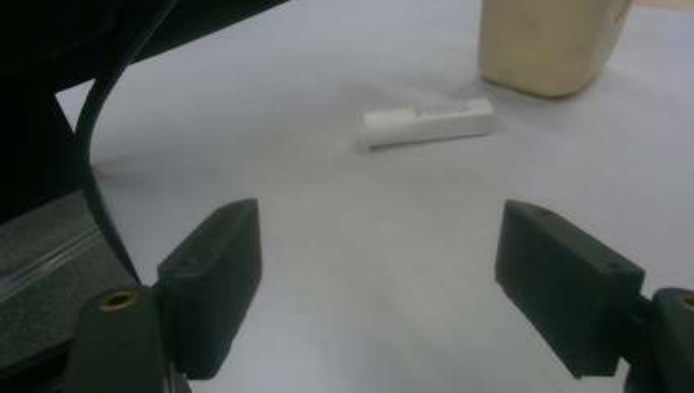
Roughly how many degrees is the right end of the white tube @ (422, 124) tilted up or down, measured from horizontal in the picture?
Up by 8 deg
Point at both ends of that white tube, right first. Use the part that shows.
(494, 114) and (356, 133)
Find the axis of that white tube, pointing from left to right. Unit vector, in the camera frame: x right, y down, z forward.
(0.99, -0.13, -0.04)
